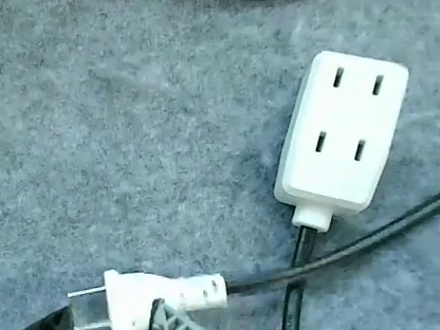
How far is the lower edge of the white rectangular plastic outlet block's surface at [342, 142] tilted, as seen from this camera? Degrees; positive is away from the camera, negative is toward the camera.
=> -18
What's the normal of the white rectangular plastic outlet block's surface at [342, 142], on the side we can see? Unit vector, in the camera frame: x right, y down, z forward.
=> [-0.02, -0.27, -0.96]
